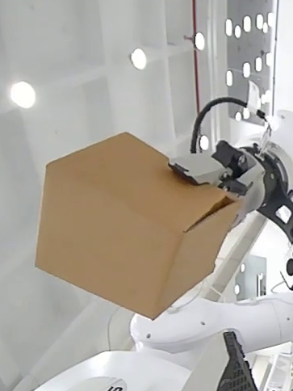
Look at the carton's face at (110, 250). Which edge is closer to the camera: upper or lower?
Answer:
The upper edge
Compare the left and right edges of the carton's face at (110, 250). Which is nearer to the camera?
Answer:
The right edge
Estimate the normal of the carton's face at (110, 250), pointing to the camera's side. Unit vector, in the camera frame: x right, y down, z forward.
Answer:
(-0.49, 0.37, -0.79)
